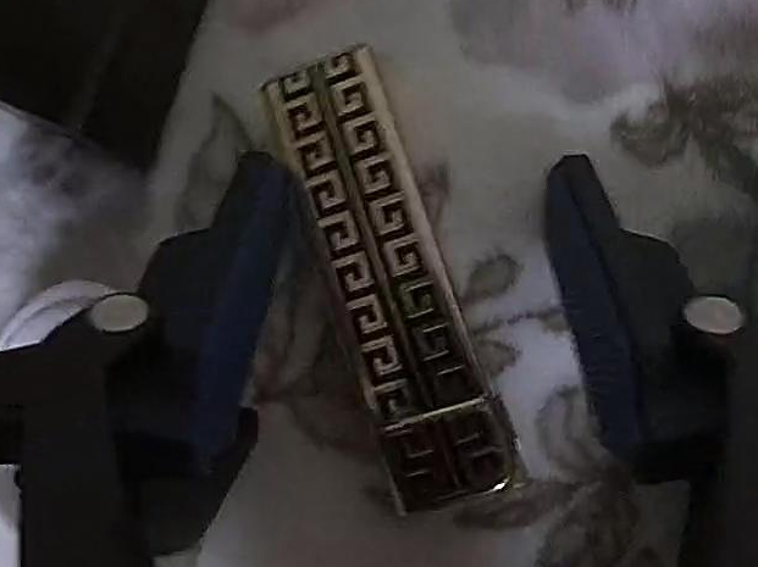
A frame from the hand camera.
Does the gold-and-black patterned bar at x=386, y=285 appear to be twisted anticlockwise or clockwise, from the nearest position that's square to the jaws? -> Anticlockwise.
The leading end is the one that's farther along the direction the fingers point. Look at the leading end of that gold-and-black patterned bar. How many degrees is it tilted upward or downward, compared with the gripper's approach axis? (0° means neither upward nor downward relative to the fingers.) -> 45° up.
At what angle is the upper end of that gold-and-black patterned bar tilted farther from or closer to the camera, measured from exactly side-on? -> 7° farther.
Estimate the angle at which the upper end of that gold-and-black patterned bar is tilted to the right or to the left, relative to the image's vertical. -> 17° left.
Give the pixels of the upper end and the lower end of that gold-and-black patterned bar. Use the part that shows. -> x=318, y=58 and x=459, y=507
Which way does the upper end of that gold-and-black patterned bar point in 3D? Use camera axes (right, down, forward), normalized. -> [-0.28, -0.95, 0.11]
